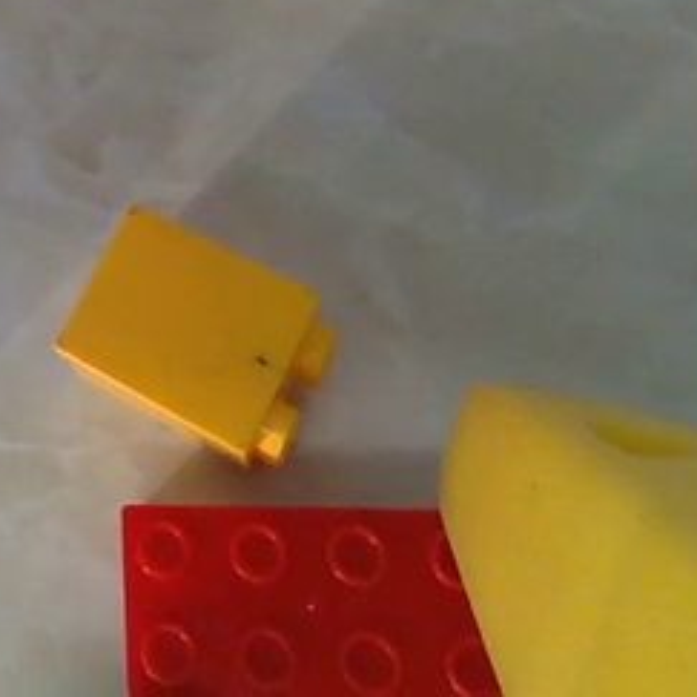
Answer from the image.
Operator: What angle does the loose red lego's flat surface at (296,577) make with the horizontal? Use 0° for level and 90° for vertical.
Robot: 4°.
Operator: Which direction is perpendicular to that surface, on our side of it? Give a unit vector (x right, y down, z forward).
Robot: (0.02, -0.25, -0.97)
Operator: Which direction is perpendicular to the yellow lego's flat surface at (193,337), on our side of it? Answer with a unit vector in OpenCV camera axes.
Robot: (0.05, -0.20, -0.98)
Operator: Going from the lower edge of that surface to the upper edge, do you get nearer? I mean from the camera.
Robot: No.
